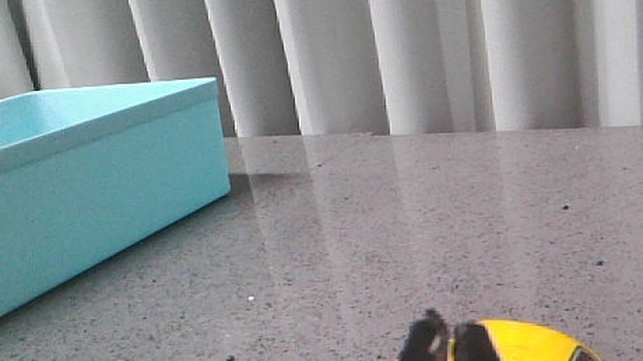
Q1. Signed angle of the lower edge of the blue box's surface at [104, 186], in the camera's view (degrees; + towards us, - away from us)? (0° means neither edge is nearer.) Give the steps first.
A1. Normal (right, down, forward): (0.83, 0.06, -0.56)
Result: -5

